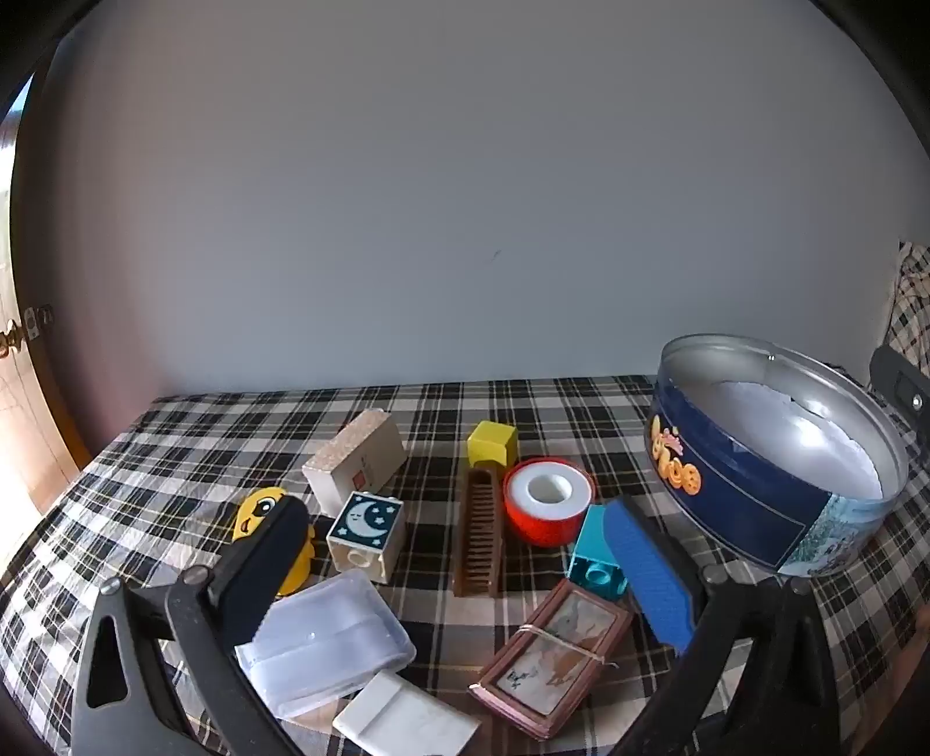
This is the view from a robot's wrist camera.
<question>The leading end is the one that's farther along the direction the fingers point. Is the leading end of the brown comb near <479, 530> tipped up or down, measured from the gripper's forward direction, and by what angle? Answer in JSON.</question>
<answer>{"direction": "up", "degrees": 13}</answer>
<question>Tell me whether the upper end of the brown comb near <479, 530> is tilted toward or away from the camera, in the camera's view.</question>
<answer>Away.</answer>
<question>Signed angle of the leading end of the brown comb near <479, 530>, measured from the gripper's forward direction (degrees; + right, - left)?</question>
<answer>7</answer>
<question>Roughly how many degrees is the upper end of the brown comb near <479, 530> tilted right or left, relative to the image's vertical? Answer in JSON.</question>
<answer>{"direction": "right", "degrees": 4}</answer>
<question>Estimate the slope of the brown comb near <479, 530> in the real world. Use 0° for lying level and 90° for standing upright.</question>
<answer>1°.</answer>
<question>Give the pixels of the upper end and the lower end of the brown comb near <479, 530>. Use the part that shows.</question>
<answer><483, 462> and <474, 597></answer>
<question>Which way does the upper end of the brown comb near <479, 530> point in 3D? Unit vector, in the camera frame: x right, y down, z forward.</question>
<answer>[0.08, -0.42, 0.90]</answer>
